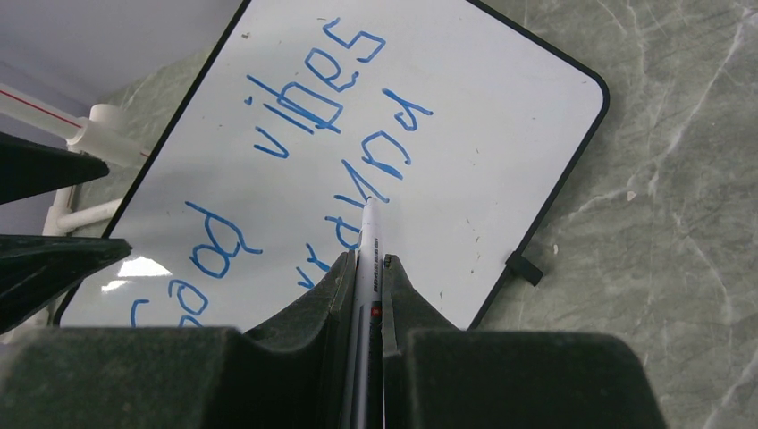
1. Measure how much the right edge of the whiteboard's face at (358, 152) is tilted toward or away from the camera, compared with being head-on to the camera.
Toward by 4 deg
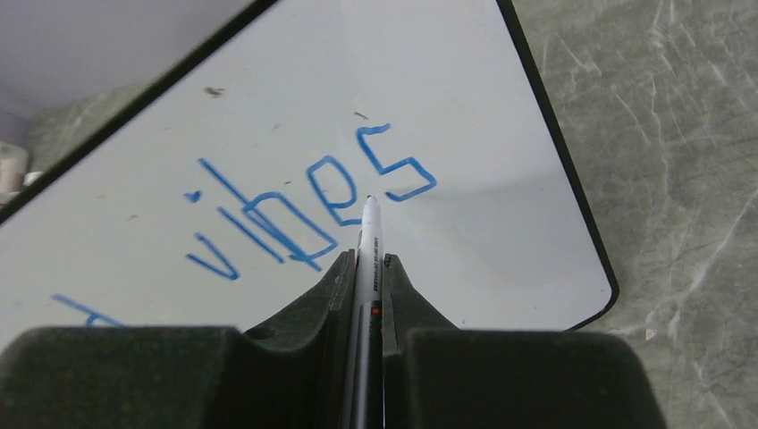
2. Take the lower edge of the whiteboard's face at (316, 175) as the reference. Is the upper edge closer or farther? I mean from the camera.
Closer
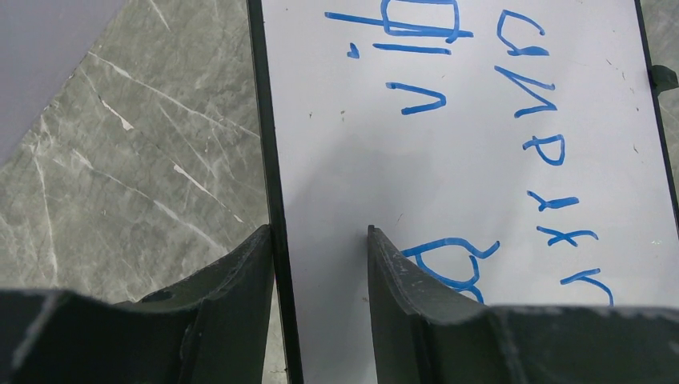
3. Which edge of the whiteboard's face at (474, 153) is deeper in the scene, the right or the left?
Right
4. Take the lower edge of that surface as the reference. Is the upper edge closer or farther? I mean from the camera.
Farther
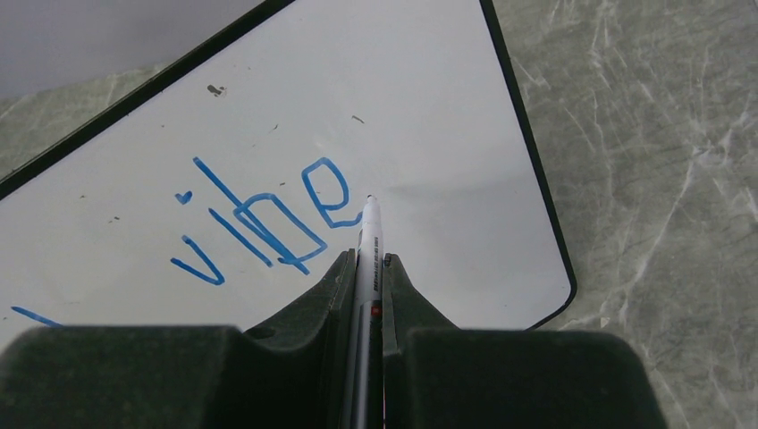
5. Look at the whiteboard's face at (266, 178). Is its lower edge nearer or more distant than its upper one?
More distant
